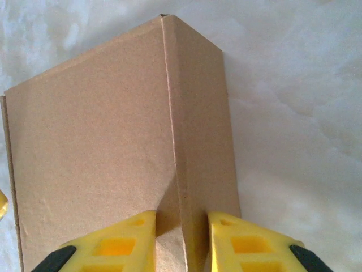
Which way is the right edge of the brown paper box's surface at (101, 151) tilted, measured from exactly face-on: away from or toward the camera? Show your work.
Normal (right, down, forward): x=-0.53, y=0.05, z=-0.85
Result: toward
